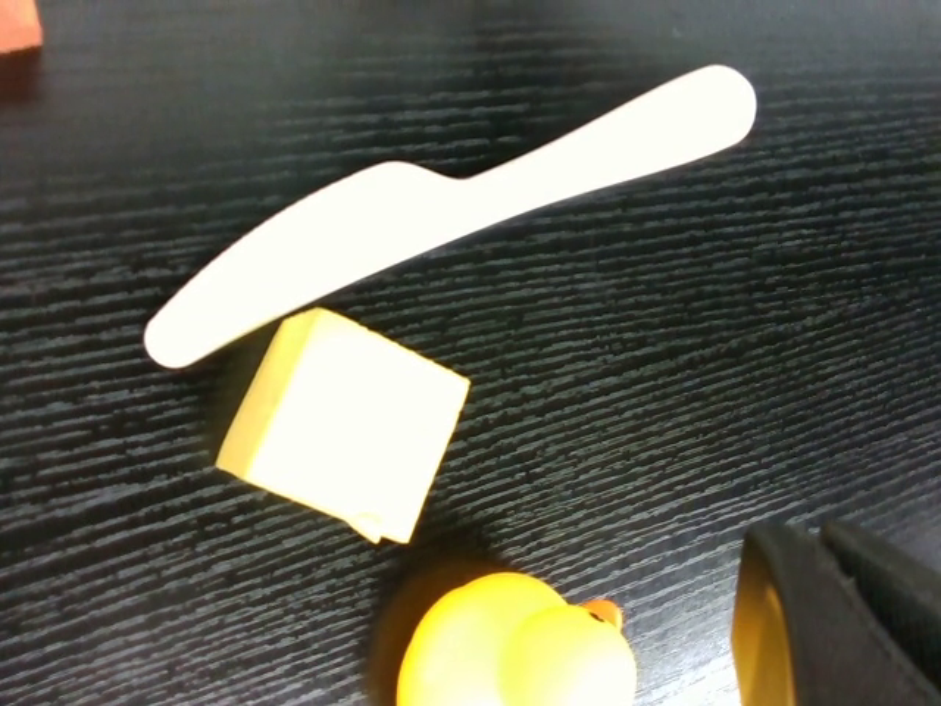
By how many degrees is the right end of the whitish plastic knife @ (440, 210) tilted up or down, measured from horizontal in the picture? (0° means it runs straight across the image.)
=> 19 deg up.
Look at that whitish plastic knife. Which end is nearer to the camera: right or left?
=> The left end.
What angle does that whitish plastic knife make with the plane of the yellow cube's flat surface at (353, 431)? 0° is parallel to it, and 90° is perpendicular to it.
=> 0 deg.
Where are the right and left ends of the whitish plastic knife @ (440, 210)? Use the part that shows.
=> (755, 98) and (132, 317)
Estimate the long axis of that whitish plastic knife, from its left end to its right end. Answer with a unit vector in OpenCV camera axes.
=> (0.83, -0.36, 0.42)
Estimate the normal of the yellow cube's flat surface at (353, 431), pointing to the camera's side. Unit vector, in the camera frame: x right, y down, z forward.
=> (0.42, -0.08, -0.90)
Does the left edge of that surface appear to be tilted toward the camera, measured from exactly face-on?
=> Yes.
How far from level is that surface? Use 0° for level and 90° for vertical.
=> 0 deg.
